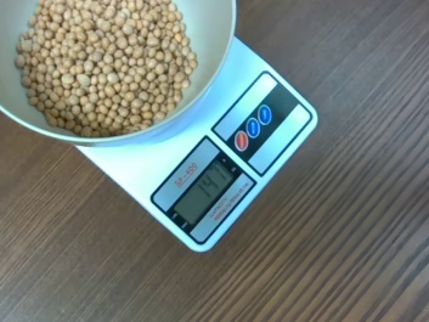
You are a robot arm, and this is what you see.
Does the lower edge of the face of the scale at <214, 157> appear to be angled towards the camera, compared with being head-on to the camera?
yes
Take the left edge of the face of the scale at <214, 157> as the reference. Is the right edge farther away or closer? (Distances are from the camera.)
farther away
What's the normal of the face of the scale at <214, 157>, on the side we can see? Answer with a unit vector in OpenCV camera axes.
x=0.23, y=-0.17, z=-0.96
